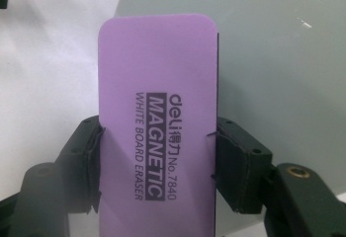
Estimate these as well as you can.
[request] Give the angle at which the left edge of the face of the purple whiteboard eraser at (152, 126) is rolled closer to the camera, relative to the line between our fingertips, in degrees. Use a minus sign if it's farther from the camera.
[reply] -8
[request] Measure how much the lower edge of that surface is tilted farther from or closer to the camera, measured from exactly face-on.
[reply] 3 deg farther
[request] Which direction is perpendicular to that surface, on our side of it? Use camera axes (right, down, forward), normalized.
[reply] [0.04, 0.02, -1.00]
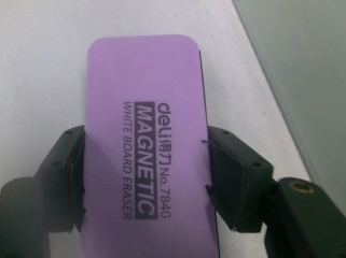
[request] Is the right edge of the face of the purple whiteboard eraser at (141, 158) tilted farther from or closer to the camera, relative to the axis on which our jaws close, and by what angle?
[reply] 4 deg closer
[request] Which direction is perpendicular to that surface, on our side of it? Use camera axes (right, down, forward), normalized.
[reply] [0.13, -0.24, -0.96]
